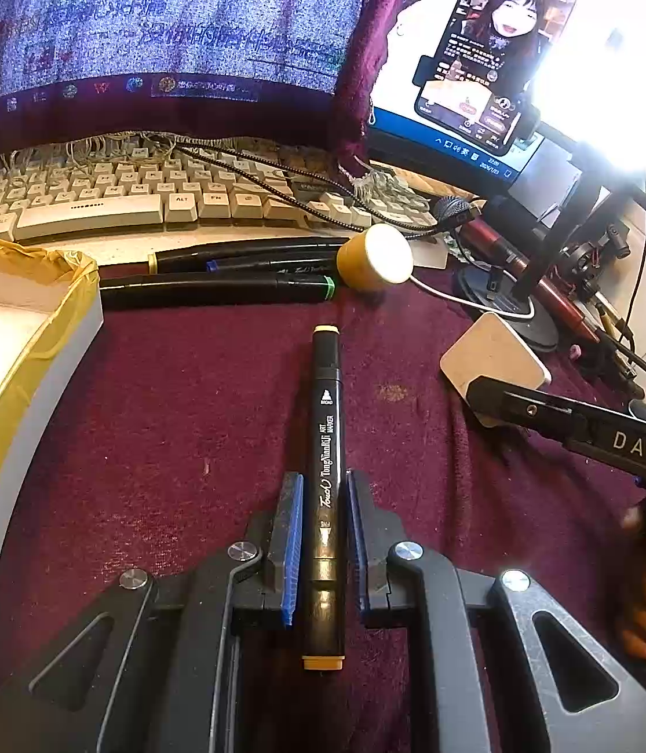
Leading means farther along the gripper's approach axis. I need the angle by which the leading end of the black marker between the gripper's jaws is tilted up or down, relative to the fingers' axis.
up by 33°

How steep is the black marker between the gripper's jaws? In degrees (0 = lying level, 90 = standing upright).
2°

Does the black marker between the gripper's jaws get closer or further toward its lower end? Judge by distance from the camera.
closer

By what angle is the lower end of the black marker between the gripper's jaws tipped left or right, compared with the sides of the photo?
left by 1°

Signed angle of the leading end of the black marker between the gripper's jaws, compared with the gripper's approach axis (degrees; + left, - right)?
-2

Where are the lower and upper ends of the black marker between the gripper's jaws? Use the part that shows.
[322, 670] and [327, 325]

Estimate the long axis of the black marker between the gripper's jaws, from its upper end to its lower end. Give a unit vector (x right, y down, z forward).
[-0.02, 0.72, -0.69]

